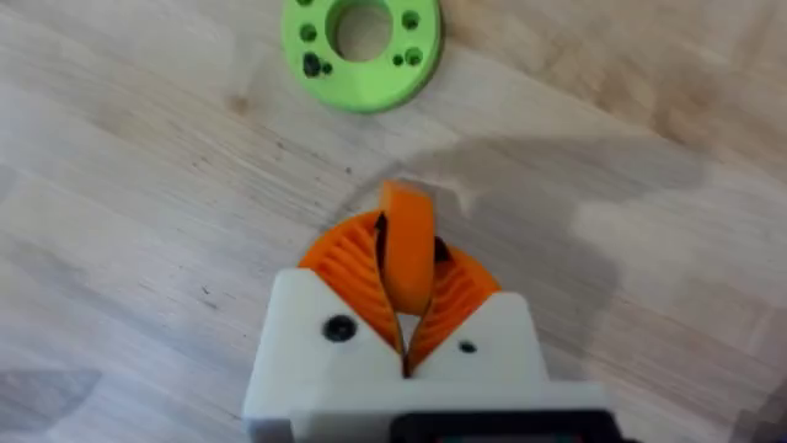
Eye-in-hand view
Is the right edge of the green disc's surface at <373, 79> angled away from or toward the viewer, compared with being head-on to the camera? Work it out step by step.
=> Normal (right, down, forward): (-0.12, 0.14, -0.98)
Result: toward the viewer
